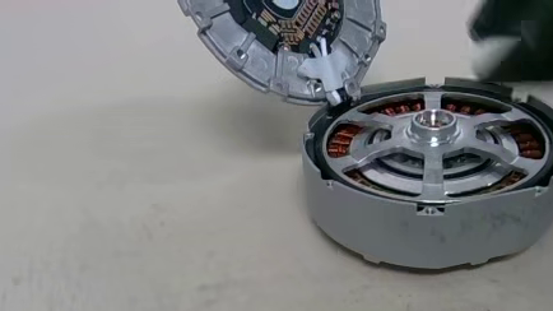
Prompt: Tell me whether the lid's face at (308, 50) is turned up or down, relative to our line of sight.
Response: Up

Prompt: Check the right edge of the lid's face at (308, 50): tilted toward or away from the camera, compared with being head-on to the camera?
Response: Away

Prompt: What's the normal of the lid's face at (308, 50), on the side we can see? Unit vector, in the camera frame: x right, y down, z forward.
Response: (0.32, -0.43, -0.85)

